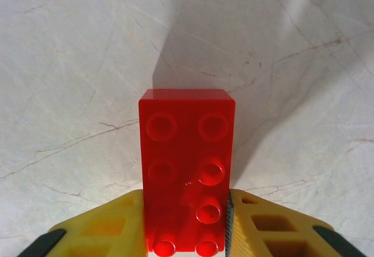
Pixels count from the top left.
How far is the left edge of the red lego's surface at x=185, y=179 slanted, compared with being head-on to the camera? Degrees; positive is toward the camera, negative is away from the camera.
1
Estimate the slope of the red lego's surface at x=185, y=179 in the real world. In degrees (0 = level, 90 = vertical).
3 degrees
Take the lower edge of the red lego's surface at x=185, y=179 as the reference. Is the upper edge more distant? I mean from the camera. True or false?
false
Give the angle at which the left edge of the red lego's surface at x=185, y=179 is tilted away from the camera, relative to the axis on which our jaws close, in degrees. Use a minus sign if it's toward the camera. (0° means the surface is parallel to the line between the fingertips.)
-1
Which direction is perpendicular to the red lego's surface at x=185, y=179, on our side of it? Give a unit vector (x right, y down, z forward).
(0.02, 0.29, -0.96)
